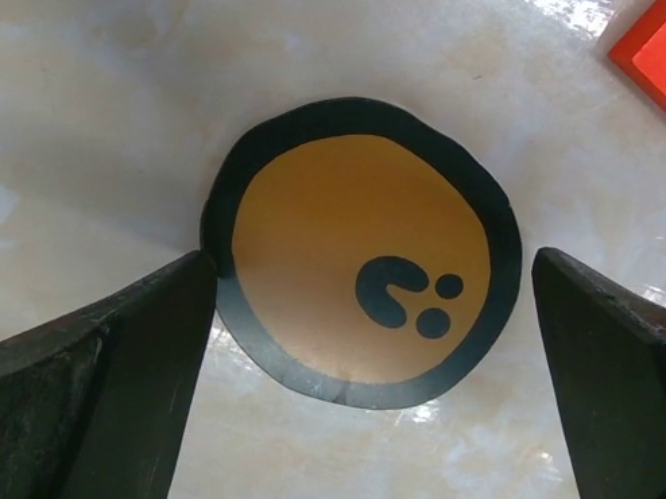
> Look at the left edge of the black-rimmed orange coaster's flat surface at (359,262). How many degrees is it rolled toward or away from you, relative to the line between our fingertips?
Toward by 2 degrees.
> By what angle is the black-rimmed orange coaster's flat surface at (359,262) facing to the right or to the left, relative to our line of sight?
0 degrees.
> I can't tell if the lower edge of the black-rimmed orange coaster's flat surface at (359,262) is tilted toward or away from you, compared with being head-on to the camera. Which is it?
Away.
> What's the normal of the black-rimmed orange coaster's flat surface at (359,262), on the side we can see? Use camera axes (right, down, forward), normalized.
(-0.04, 0.43, -0.90)
